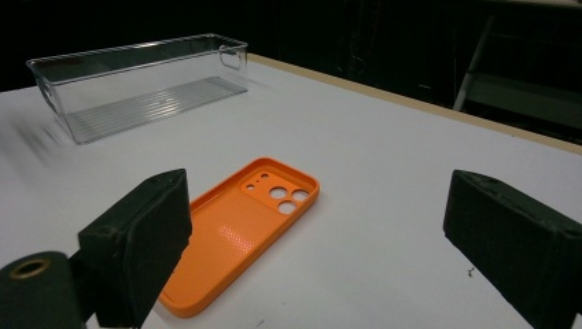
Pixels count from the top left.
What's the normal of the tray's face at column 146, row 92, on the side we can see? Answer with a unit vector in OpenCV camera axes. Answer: [0.74, 0.44, -0.52]
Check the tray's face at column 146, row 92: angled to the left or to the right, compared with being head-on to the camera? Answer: To the right.
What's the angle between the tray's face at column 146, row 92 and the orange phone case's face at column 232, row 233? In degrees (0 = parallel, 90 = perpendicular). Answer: 88 degrees.
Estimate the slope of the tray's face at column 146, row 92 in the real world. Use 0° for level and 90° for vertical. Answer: 88 degrees.
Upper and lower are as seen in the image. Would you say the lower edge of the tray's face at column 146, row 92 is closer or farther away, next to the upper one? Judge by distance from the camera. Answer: Farther away.
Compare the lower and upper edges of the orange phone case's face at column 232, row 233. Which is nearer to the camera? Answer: The lower edge.
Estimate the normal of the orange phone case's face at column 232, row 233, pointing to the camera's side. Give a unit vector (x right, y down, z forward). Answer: [0.04, -0.81, -0.58]
